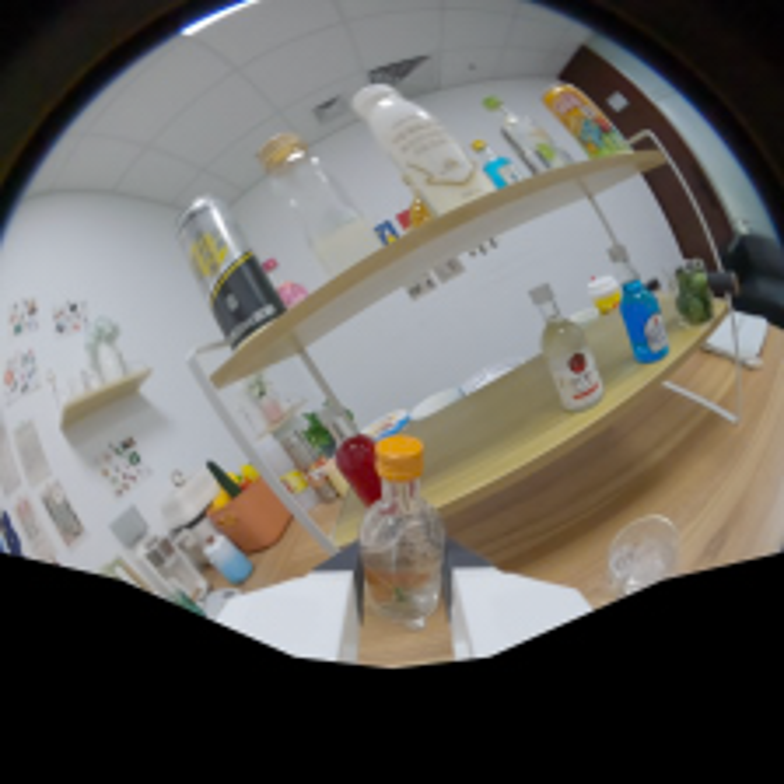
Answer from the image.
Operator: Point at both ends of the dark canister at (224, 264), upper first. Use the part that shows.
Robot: (193, 202) and (261, 328)
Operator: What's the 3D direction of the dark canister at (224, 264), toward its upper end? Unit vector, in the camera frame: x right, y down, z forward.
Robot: x=-0.53, y=-0.82, z=-0.20
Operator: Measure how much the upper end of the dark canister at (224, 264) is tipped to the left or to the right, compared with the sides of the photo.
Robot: left by 29 deg
